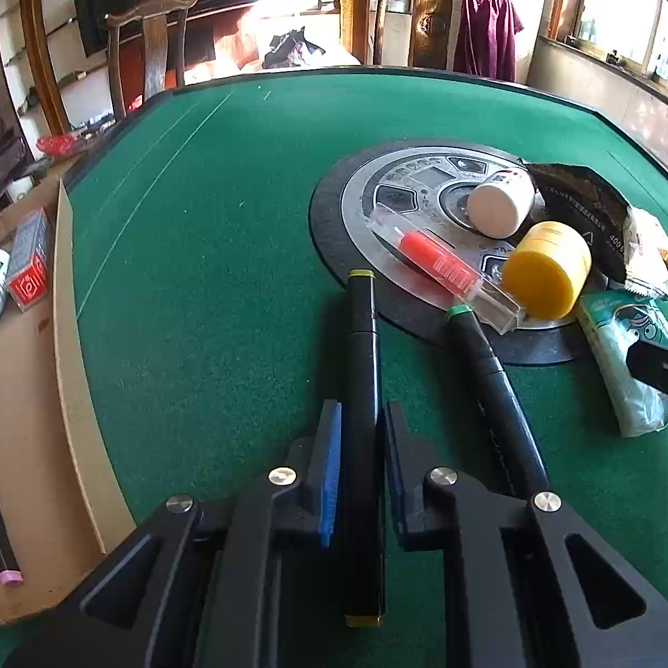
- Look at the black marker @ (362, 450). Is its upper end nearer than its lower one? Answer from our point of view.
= no
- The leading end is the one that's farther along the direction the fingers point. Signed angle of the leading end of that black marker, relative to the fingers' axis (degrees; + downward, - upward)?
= -38
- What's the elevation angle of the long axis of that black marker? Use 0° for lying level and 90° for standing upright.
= 2 deg
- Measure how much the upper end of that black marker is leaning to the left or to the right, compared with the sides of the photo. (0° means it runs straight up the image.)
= 0 deg
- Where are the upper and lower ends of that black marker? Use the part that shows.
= (362, 270) and (363, 627)
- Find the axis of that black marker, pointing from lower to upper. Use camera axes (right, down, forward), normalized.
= (0.05, -0.82, 0.57)
